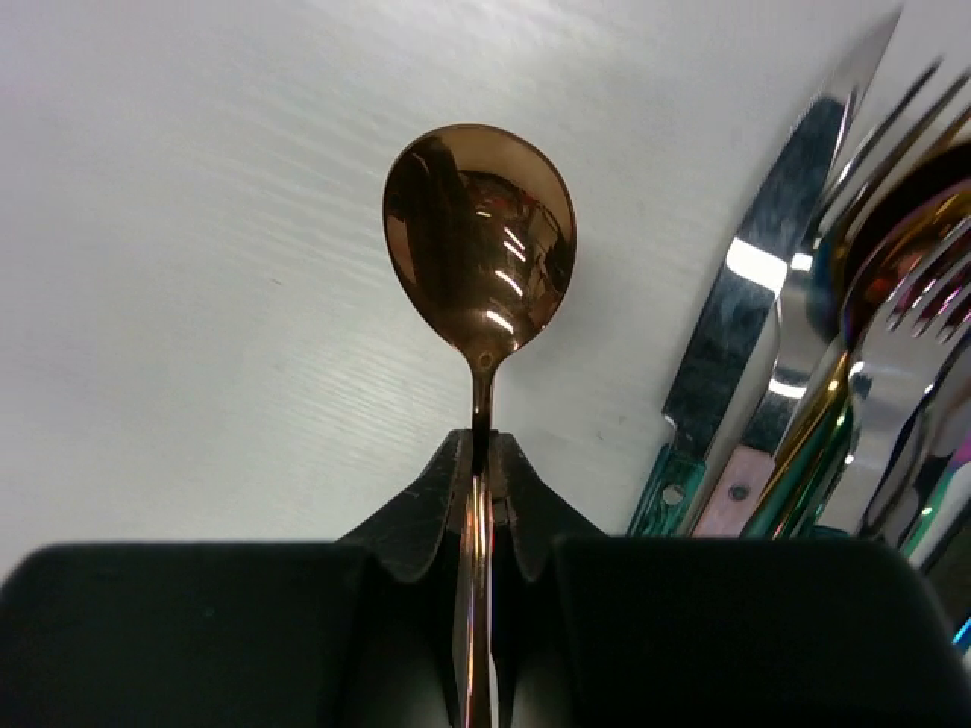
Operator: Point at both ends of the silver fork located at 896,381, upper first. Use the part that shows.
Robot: 959,217 and 838,531
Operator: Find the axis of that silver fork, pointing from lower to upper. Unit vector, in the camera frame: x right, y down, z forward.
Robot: [0.13, -0.94, -0.33]
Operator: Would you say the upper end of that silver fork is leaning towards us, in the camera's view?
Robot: Yes.
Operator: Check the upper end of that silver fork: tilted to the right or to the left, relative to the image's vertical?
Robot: To the right.
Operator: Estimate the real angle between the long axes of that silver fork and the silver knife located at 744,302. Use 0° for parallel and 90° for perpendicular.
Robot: 10 degrees.
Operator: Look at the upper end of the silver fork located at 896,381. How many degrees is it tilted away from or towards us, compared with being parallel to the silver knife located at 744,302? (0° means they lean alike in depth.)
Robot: Towards us by 9 degrees.
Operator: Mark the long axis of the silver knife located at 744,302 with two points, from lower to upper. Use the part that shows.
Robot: 640,540 and 871,8
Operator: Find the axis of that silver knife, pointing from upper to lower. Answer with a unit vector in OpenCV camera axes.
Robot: [-0.30, 0.92, 0.26]
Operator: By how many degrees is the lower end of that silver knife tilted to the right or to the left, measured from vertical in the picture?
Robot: To the left by 23 degrees.
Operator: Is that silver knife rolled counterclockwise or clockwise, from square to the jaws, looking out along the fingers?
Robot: Clockwise.
